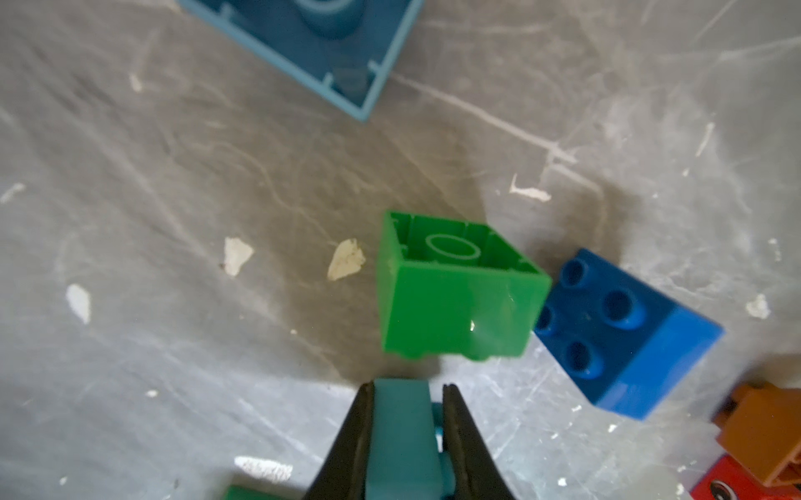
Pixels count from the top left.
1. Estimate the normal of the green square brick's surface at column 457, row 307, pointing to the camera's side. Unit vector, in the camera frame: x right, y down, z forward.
[0.14, 0.38, -0.91]
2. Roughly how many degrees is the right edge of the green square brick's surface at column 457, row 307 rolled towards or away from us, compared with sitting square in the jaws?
9° away
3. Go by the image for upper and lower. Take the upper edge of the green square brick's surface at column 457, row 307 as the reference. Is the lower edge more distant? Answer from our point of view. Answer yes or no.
Yes
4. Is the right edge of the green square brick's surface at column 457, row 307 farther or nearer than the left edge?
Farther
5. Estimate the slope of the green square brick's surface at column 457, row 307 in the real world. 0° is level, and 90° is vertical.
1°
